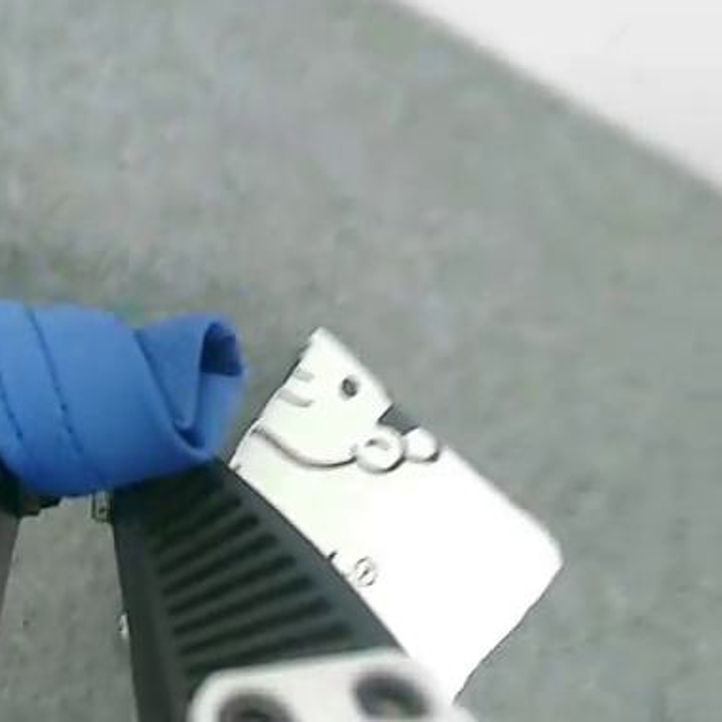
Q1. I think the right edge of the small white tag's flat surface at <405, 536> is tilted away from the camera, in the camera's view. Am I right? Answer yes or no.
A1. yes

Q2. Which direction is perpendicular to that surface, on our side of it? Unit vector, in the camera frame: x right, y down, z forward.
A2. [0.58, -0.21, -0.79]

